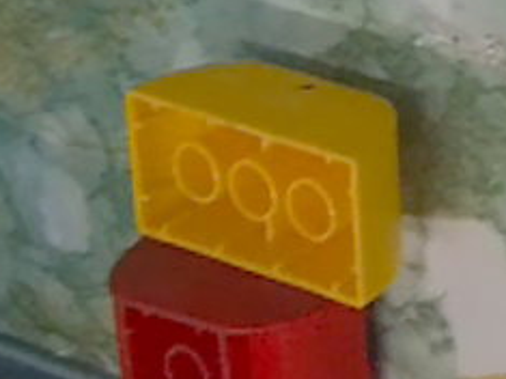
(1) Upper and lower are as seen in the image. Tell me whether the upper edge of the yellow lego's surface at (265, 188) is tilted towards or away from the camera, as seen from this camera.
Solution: Towards.
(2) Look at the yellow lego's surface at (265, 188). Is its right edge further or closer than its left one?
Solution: Closer.
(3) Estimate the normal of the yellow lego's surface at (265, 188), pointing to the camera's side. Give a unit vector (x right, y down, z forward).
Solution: x=-0.76, y=0.40, z=-0.52
